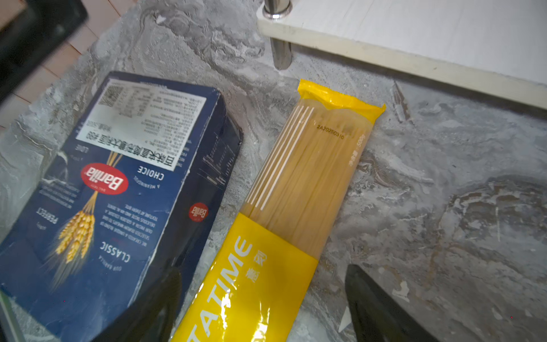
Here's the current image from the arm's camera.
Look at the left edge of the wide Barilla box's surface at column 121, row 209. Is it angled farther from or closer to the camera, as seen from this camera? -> Farther from the camera.
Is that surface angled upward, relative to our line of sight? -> Yes.
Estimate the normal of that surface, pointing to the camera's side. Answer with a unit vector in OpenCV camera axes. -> [-0.12, -0.29, -0.95]
